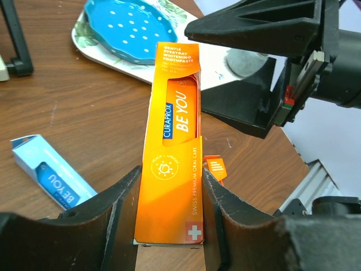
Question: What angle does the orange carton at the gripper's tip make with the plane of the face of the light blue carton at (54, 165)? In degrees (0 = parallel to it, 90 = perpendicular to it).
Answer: 0 deg

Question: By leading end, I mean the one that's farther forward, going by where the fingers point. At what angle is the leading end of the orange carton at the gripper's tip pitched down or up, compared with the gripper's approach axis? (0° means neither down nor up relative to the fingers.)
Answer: up by 13 deg

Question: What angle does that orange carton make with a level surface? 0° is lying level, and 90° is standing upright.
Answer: 0 deg

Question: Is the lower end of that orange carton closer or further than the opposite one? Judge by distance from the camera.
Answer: closer

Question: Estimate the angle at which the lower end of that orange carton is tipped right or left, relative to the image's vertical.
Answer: left by 2 deg

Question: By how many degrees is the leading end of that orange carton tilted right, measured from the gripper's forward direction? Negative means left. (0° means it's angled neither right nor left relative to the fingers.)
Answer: 1

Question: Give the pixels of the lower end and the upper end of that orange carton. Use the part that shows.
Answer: (170, 245) and (177, 42)

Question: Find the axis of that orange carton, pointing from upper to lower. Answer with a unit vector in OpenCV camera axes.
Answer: (-0.02, 0.87, -0.49)

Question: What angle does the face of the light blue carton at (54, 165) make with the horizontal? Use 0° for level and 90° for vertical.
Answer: 1 deg

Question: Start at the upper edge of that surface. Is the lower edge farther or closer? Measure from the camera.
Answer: closer

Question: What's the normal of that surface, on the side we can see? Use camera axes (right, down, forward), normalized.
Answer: (0.47, -0.43, -0.77)

